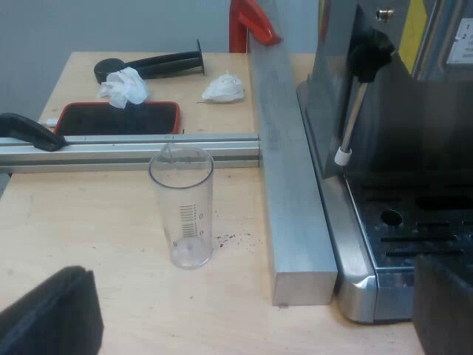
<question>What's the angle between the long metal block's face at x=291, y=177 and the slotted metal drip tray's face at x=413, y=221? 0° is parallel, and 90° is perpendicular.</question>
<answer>3 degrees</answer>
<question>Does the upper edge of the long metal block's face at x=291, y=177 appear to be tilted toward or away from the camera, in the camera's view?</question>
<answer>away</answer>
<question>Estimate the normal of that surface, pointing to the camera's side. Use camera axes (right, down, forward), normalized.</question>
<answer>x=-0.03, y=-0.72, z=-0.69</answer>
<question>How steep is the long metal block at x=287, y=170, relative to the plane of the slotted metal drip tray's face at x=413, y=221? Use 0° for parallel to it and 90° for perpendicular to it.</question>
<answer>0 degrees</answer>
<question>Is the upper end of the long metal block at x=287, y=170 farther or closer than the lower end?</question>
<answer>farther</answer>
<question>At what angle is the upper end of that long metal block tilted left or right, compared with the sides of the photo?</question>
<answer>9 degrees left</answer>
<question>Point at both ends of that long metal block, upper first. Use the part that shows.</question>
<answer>x=266, y=32 and x=309, y=305</answer>
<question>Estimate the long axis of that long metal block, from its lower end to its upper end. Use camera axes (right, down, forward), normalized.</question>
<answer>x=-0.03, y=-0.69, z=0.72</answer>
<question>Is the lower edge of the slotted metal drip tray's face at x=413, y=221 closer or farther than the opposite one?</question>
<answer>closer</answer>
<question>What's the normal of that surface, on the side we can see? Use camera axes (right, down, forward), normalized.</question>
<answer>x=0.02, y=-0.72, z=-0.69</answer>
